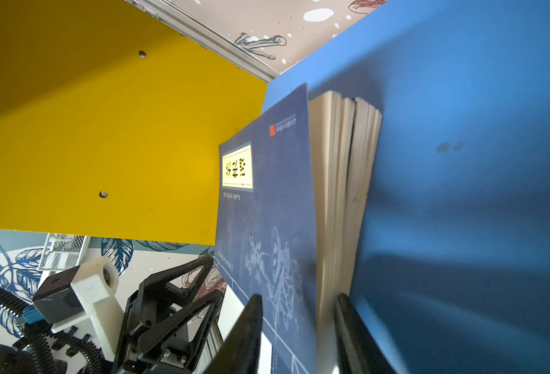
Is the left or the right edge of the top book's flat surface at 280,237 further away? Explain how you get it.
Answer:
Normal (right, down, forward): x=-0.89, y=-0.01, z=-0.45
Result: Left
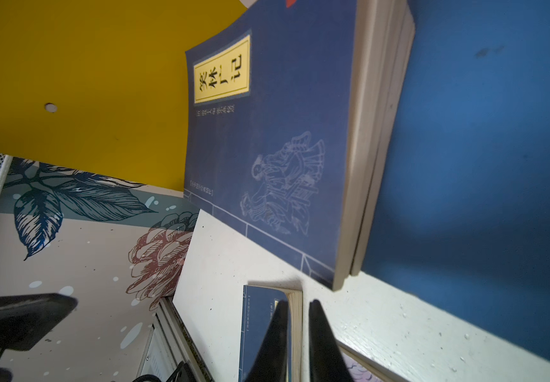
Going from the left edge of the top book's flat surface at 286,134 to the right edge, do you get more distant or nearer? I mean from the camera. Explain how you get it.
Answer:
Normal (right, down, forward): x=-0.79, y=0.04, z=-0.62
Result: Nearer
